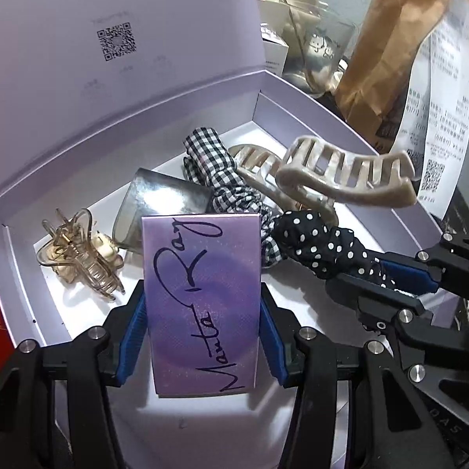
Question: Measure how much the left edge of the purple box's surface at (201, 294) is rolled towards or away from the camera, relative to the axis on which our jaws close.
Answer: 0°

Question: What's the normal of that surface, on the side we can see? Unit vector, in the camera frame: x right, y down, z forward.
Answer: (0.15, 0.03, -0.99)

